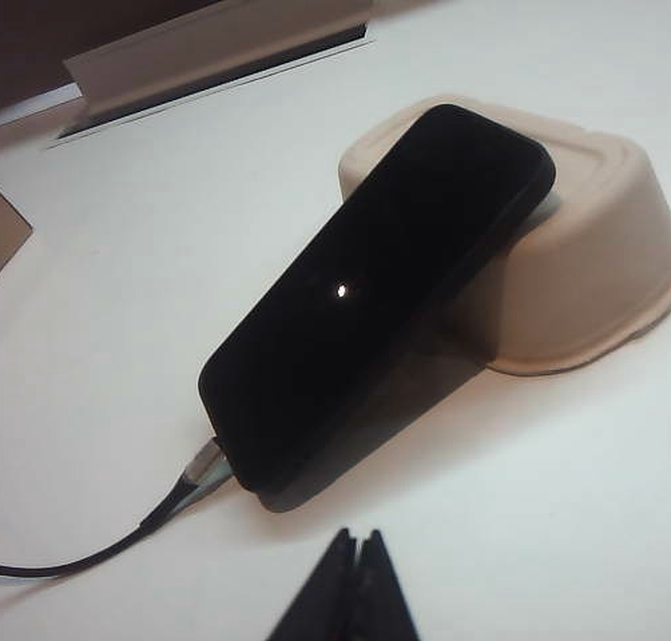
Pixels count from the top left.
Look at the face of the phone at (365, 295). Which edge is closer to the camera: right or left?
right
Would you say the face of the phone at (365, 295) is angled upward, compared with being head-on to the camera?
yes
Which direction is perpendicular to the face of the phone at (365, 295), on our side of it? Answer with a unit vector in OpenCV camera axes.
[-0.60, -0.40, -0.69]
